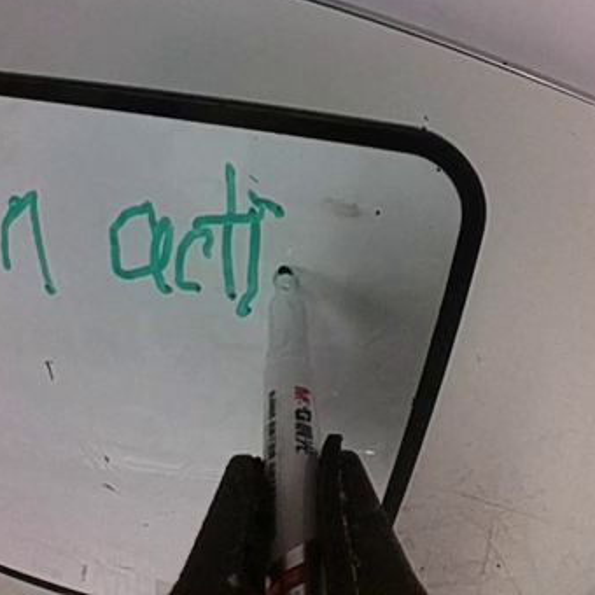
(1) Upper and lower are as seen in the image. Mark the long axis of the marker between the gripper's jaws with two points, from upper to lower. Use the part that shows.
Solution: (x=285, y=266) and (x=296, y=594)
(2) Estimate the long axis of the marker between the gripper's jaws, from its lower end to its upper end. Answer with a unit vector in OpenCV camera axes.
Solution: x=-0.03, y=-0.53, z=0.85
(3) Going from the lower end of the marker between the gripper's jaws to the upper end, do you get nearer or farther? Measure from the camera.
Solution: farther
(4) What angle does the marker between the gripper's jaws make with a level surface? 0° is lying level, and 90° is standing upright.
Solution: 28 degrees
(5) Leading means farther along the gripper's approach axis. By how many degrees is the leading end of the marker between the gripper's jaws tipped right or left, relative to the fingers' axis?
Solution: left by 1 degree
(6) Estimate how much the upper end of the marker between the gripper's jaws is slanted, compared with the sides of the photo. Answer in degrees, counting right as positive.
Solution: -2
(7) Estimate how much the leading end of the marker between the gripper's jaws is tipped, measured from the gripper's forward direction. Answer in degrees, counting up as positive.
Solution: -6
